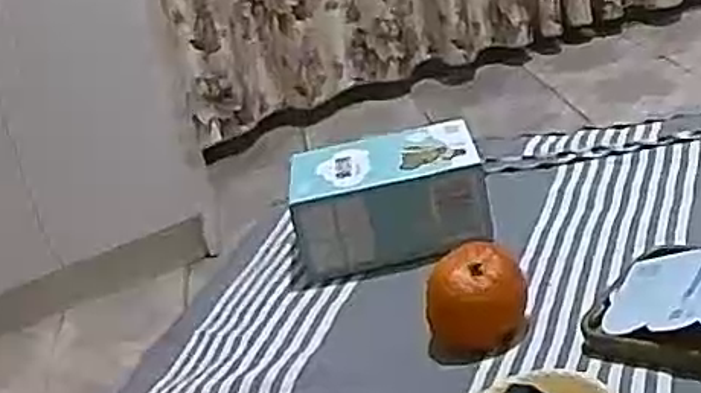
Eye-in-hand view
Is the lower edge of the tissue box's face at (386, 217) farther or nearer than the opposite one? Farther
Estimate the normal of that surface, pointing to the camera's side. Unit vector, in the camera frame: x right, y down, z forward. x=0.02, y=0.33, z=-0.94
